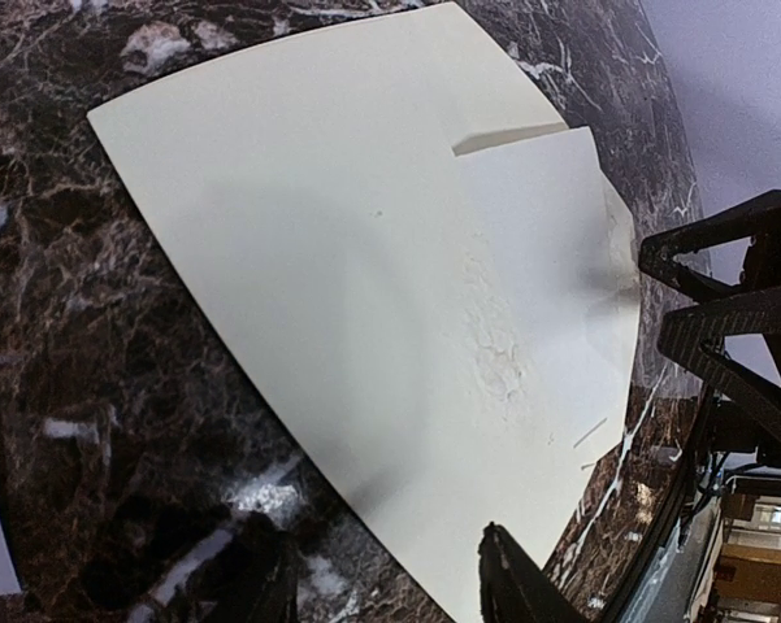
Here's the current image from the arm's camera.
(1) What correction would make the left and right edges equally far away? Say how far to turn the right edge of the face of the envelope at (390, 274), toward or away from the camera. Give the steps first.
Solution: Normal (right, down, forward): x=0.63, y=-0.04, z=-0.77
Result: turn it 39° toward the camera
